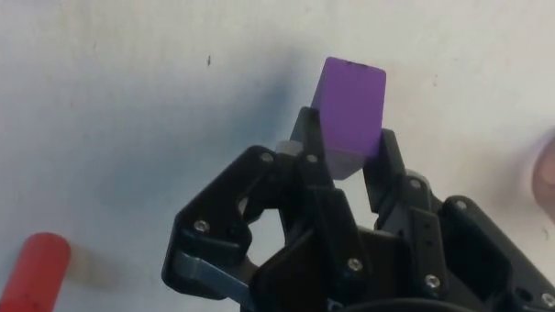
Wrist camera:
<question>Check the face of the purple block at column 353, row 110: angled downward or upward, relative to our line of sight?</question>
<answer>up</answer>
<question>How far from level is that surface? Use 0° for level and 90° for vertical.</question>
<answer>54°</answer>
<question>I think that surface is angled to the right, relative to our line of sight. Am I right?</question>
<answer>yes</answer>
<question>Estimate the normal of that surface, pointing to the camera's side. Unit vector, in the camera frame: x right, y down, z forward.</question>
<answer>(0.12, -0.43, -0.90)</answer>
